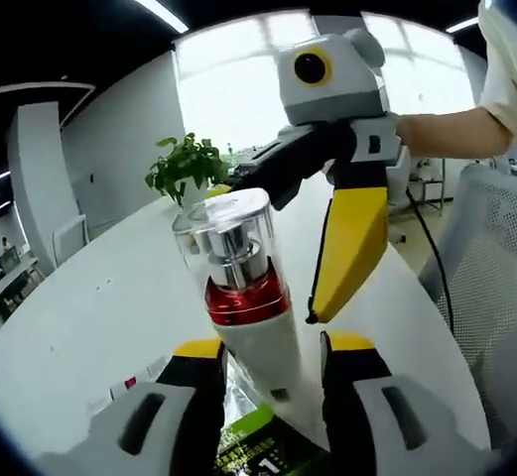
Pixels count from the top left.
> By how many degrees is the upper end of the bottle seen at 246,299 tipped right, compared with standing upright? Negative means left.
0
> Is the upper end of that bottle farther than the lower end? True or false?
False.
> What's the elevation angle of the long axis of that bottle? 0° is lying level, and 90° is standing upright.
84°.
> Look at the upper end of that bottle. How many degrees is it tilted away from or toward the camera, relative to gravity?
Away by 6°.
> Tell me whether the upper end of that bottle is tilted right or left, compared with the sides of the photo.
Left.
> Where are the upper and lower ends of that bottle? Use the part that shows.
214,197 and 285,398
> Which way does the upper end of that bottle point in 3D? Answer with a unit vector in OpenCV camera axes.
(-0.24, -0.92, -0.33)
